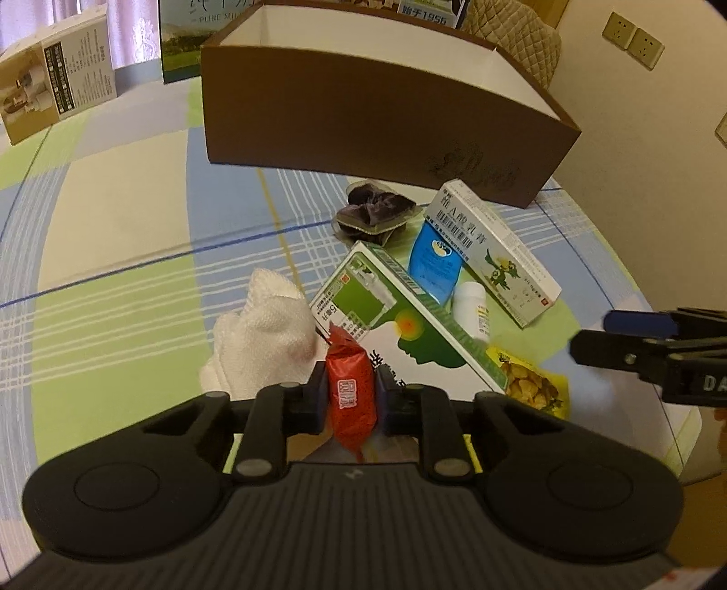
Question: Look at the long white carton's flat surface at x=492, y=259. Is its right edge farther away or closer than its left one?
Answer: closer

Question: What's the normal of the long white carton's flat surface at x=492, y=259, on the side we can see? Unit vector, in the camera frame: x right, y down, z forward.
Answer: [-0.71, 0.41, -0.58]

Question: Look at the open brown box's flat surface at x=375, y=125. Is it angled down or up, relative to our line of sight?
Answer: down

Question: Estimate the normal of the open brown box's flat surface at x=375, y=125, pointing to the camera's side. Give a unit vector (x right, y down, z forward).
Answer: [0.03, 0.87, -0.49]

